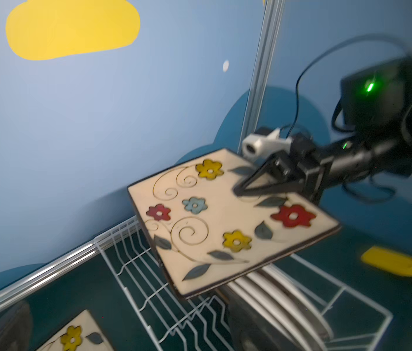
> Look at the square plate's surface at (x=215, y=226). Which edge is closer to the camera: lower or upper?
the lower edge
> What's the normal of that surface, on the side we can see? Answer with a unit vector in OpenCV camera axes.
[0.00, -0.78, -0.63]
